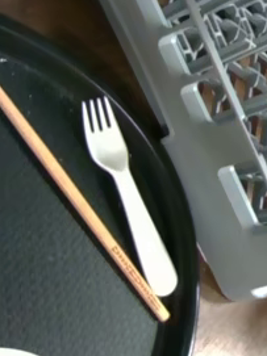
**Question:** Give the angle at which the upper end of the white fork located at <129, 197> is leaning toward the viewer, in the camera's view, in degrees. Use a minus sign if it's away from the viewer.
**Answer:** 6

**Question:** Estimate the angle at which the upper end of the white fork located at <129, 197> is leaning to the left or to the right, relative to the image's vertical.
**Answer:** 23 degrees to the left

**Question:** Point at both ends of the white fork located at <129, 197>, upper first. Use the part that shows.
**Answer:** <89, 100> and <170, 293>

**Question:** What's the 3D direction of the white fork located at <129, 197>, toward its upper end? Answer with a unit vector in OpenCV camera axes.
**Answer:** [-0.36, -0.93, -0.06]

